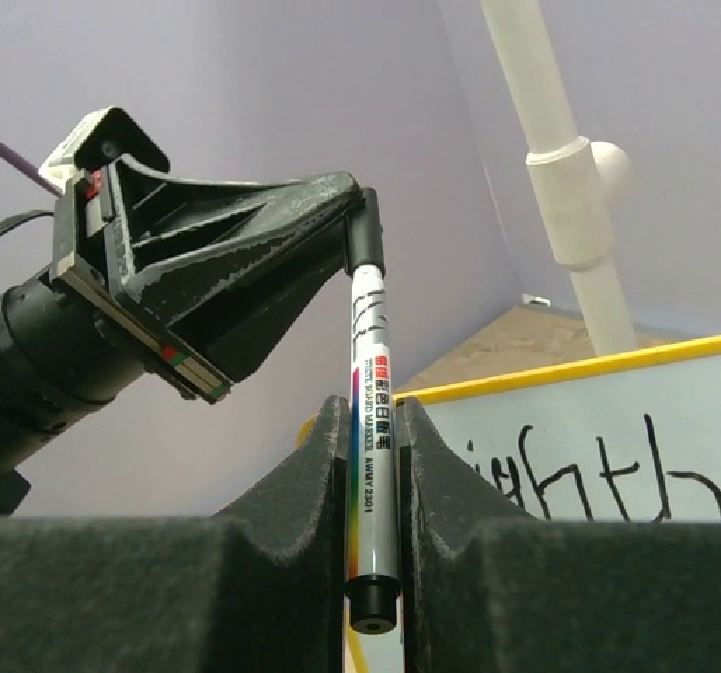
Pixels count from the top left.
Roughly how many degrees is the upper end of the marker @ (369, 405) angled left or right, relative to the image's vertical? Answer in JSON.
{"direction": "left", "degrees": 1}

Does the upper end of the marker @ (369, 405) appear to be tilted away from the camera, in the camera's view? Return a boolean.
true

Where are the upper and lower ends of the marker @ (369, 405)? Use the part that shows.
(366, 189) and (374, 634)

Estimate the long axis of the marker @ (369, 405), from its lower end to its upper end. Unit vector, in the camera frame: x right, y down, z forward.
(0.00, -0.59, 0.81)

